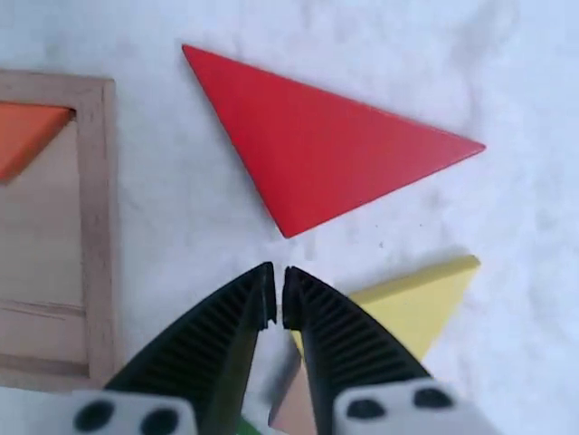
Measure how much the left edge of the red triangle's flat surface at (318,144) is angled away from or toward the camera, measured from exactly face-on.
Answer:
away from the camera by 1 degree
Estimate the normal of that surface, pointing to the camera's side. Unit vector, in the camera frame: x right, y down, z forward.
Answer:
(-0.08, 0.28, -0.96)
